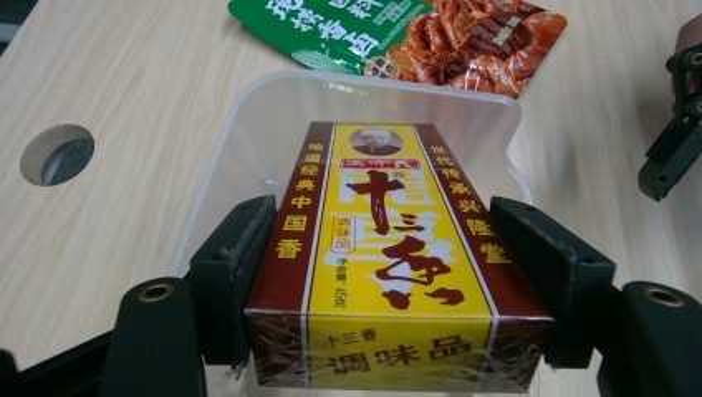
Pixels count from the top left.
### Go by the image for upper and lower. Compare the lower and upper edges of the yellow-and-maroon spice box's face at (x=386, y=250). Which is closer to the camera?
The lower edge

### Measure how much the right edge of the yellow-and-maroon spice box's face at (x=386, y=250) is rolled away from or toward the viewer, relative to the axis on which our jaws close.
1 deg away from the viewer

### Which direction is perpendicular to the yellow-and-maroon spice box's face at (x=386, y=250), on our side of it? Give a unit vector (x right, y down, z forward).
x=0.03, y=-0.82, z=-0.57

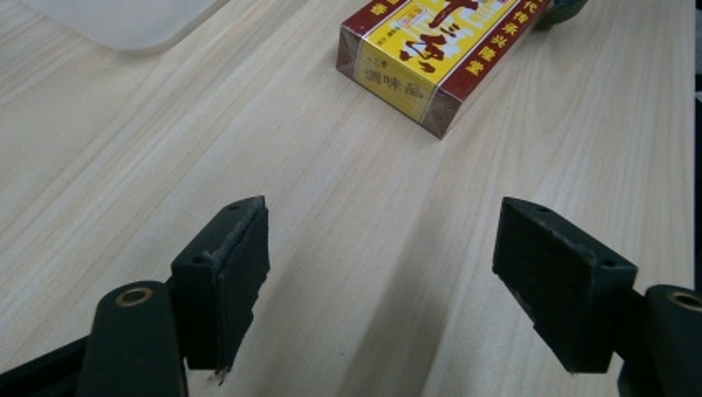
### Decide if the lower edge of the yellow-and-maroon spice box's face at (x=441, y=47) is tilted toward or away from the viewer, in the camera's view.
Toward the viewer

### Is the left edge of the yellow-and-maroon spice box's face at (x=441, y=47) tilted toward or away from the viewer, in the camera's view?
Toward the viewer

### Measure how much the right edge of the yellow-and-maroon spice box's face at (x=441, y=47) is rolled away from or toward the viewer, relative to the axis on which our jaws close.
6 deg away from the viewer

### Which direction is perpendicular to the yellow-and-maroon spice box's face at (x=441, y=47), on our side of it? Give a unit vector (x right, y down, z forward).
x=0.10, y=-0.42, z=-0.90

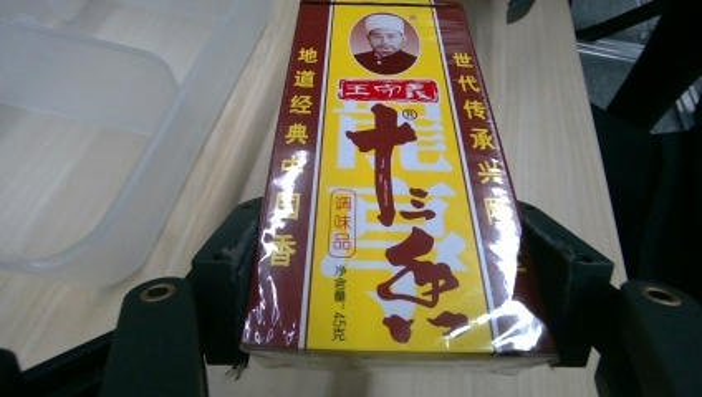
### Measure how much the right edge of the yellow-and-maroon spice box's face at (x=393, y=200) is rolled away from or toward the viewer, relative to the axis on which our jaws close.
0 deg

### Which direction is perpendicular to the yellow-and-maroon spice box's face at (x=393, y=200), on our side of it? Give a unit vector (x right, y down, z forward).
x=0.01, y=-0.48, z=-0.87

